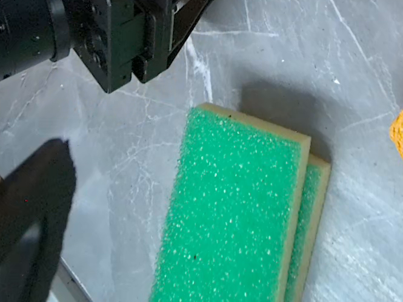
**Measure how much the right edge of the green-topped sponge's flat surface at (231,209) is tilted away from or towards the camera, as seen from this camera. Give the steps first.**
Normal (right, down, forward): x=-0.51, y=0.15, z=-0.85
Result: Towards by 28 deg

